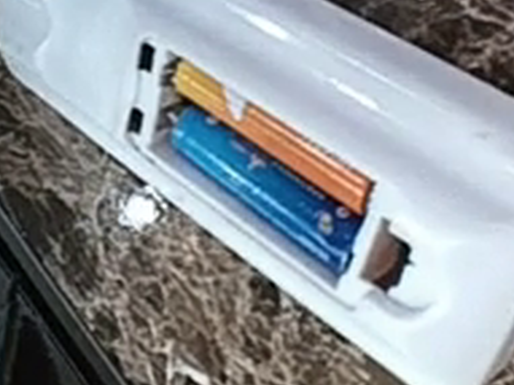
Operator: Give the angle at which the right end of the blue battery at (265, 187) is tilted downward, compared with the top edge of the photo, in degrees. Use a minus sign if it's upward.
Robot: 38
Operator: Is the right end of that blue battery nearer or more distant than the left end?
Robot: Nearer
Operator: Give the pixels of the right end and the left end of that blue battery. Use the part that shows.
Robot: (355, 255) and (176, 118)
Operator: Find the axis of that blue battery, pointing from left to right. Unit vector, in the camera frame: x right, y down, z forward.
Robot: (0.69, 0.54, -0.48)
